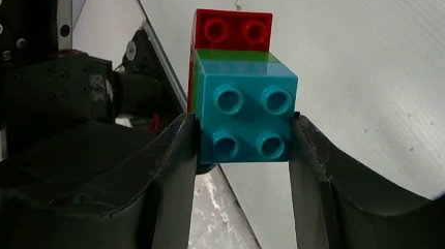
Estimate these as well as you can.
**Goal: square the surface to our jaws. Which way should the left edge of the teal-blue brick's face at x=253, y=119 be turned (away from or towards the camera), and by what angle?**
turn it 7 deg away from the camera

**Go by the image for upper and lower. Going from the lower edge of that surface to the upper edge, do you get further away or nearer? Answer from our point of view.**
nearer

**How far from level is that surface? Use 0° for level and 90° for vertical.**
55 deg

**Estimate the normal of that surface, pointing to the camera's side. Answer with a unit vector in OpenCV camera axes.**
[0.06, 0.31, -0.95]

